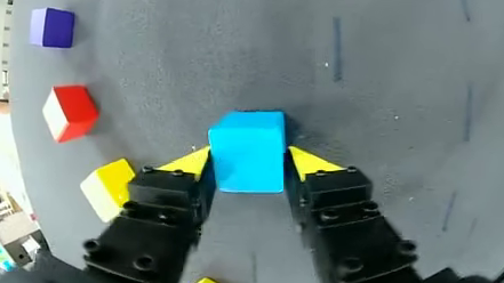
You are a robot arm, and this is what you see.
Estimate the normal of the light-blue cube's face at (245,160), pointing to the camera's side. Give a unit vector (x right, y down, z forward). [-0.11, 0.38, -0.92]
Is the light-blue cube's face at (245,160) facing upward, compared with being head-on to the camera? no
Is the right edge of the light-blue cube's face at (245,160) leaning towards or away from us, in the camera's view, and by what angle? towards by 9°
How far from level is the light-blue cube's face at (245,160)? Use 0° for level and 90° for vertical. 8°
